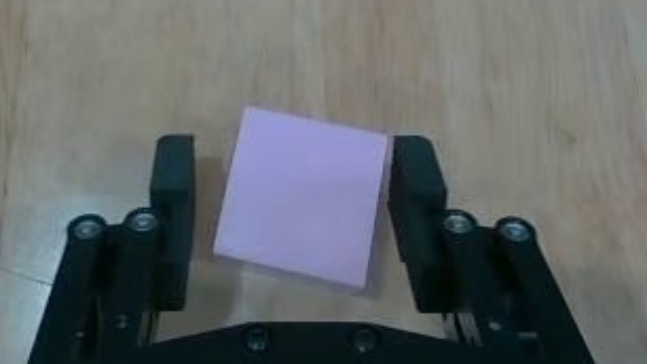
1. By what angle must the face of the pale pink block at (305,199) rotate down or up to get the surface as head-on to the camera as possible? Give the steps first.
Normal (right, down, forward): (0.06, -0.16, -0.99)
Result: Turn it 8° down.
